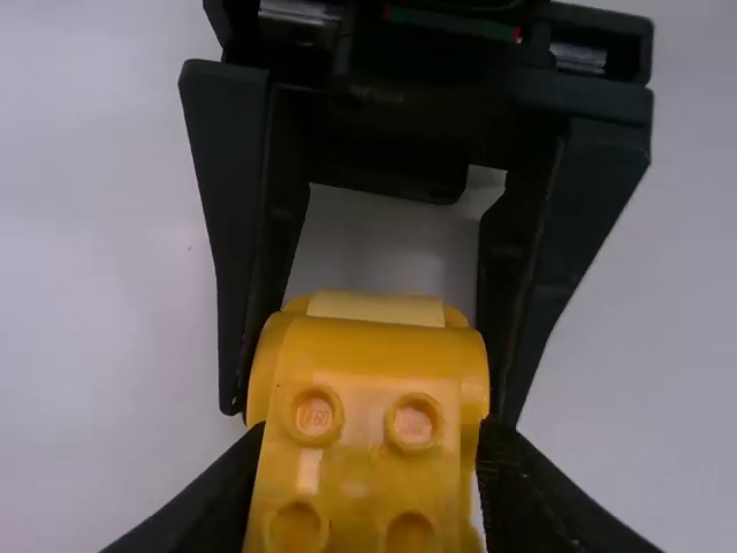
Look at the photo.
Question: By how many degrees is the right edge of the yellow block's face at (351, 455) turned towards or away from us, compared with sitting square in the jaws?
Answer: 4° away.

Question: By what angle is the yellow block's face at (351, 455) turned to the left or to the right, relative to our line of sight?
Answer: 1° right.

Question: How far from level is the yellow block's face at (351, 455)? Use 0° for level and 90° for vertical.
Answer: 3°.

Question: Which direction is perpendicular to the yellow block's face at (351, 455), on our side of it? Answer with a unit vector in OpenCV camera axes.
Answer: [0.05, -0.42, -0.91]

